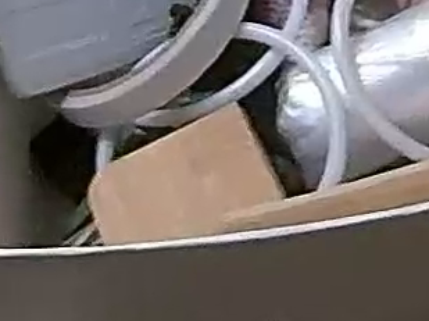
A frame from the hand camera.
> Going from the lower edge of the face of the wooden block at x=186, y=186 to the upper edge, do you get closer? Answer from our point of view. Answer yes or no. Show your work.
Normal (right, down, forward): x=-0.35, y=-0.36, z=-0.87
Result: no
